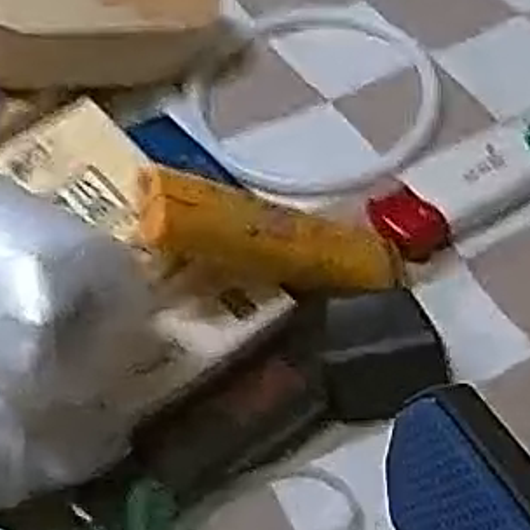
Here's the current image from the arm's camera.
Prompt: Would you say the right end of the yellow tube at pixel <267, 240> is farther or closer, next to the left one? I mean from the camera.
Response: Farther

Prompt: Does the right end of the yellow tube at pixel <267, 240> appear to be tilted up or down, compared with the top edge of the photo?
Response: Down

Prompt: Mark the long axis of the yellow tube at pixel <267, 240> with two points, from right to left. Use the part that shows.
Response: <399, 275> and <135, 204>

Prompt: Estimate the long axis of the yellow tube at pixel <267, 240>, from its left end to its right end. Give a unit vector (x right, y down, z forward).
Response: [0.83, 0.22, 0.51]

